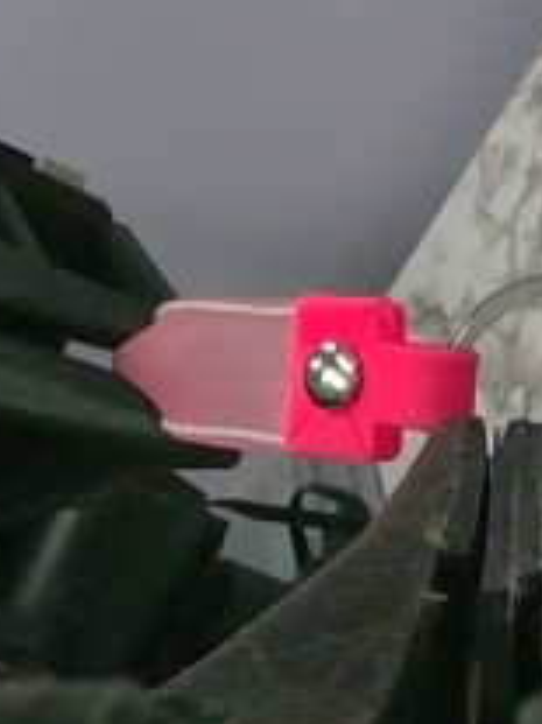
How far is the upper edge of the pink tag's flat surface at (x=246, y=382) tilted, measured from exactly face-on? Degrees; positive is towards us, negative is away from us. 5
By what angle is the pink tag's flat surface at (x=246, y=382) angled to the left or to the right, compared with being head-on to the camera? Left by 43°
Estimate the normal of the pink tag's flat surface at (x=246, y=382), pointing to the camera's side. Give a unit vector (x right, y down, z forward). (-0.67, 0.05, -0.74)
